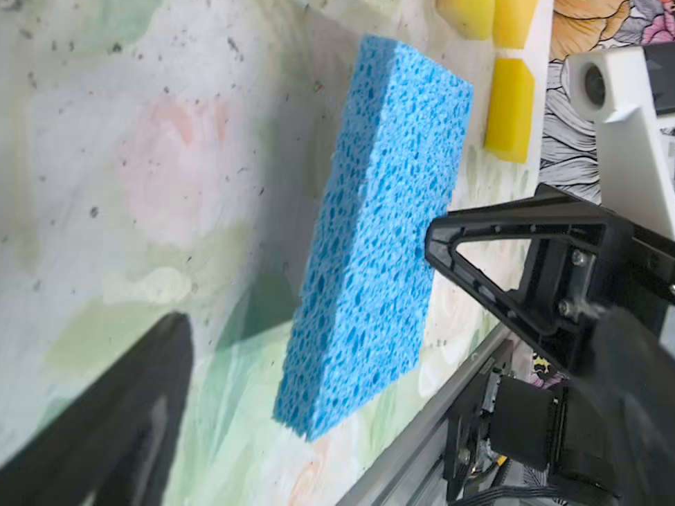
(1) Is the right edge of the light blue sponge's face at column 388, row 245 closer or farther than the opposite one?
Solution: Farther
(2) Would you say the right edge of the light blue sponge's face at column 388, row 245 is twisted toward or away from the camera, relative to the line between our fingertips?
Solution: Away from the camera
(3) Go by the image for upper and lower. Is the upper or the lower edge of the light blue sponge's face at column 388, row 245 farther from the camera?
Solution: The lower edge
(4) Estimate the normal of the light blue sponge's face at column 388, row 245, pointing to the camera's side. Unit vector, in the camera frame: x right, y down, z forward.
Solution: [0.76, 0.32, -0.56]
